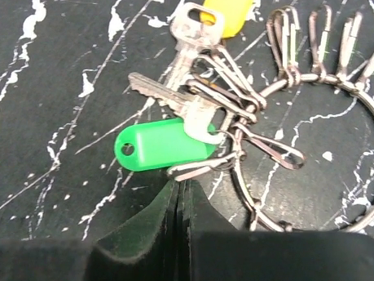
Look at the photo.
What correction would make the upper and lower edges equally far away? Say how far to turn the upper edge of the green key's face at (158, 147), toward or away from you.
turn it toward me by 7°

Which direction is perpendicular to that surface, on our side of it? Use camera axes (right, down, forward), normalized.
[0.02, -0.14, -0.99]

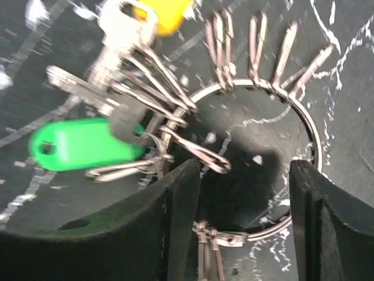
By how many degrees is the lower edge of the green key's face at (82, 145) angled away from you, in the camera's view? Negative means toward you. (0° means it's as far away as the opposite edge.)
3

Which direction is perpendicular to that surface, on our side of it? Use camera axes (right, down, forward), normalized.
[-0.02, 0.03, -1.00]

